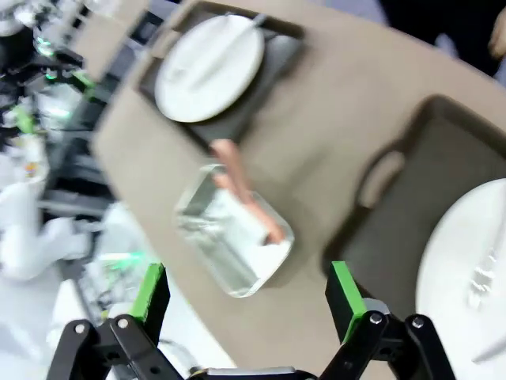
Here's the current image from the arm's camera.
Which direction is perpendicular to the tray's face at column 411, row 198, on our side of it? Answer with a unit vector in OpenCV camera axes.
x=-0.51, y=-0.20, z=-0.83
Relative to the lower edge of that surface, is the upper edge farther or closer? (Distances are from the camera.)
Farther
